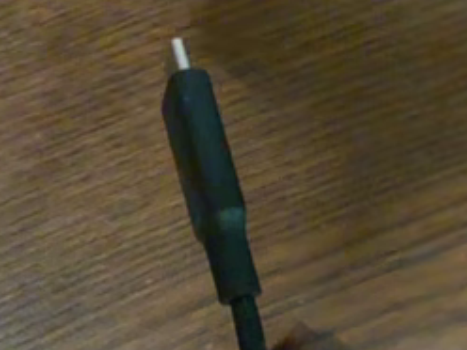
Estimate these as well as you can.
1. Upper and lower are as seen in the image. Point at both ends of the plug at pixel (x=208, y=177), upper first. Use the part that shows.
(x=172, y=39) and (x=240, y=300)
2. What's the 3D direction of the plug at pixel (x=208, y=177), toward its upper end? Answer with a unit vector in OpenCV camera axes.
(-0.24, -0.90, 0.37)
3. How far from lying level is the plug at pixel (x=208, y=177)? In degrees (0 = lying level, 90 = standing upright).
30 degrees
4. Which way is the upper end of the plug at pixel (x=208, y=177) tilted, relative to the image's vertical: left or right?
Left
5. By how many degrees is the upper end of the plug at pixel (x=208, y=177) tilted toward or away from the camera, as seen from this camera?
23 degrees away from the camera
